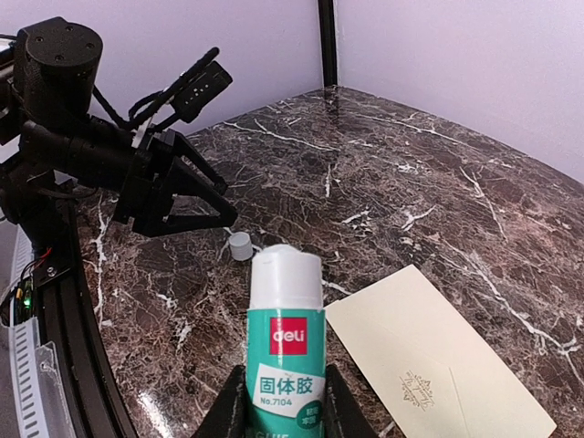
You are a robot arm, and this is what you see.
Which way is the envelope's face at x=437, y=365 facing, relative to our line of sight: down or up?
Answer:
Up
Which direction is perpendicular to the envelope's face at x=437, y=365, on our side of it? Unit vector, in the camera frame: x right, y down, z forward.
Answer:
[-0.08, -0.76, -0.64]
